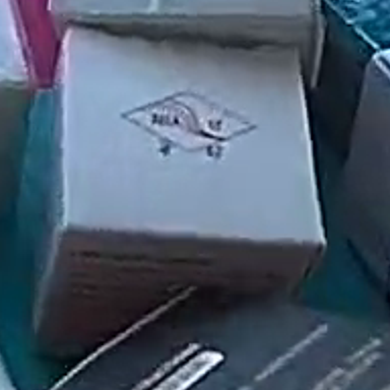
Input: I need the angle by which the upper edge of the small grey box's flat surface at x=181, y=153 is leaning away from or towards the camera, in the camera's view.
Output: away by 33°
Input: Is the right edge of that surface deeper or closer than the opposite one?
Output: deeper
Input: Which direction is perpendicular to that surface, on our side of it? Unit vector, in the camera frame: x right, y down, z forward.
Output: x=0.20, y=-0.51, z=-0.83
